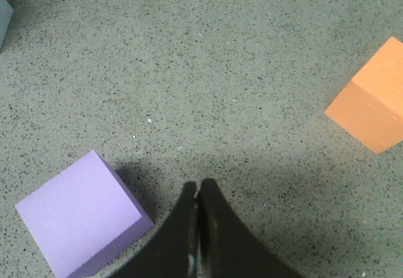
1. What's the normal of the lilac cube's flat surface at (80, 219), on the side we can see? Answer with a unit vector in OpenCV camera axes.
x=0.01, y=-0.32, z=-0.95
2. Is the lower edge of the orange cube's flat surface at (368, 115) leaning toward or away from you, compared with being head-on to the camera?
away from me
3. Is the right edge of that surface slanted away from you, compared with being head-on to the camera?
nope
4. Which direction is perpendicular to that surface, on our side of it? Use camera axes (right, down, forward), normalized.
x=-0.70, y=0.67, z=-0.23
